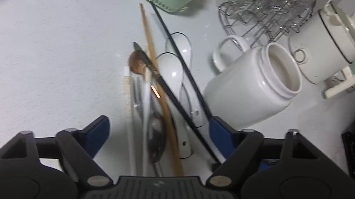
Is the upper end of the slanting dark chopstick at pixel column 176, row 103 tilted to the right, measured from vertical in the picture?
no
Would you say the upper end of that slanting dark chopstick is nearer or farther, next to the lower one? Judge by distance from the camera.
nearer
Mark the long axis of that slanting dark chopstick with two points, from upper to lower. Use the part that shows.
column 133, row 42 and column 219, row 163
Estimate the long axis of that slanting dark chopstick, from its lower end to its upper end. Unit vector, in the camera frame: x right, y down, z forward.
(-0.57, -0.81, -0.12)
